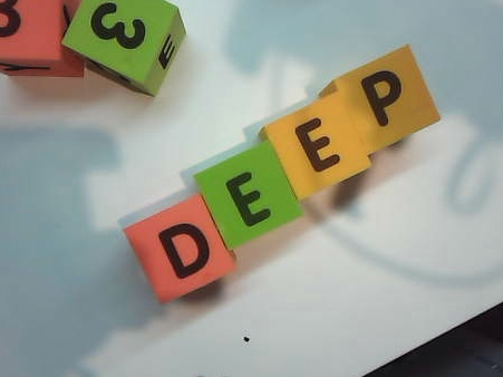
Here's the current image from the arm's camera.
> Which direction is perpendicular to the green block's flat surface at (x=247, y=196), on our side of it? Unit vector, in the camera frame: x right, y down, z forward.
x=0.04, y=0.02, z=-1.00
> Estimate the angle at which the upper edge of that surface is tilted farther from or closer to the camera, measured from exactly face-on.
2° closer
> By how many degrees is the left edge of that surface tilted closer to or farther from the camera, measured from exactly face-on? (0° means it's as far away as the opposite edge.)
2° closer
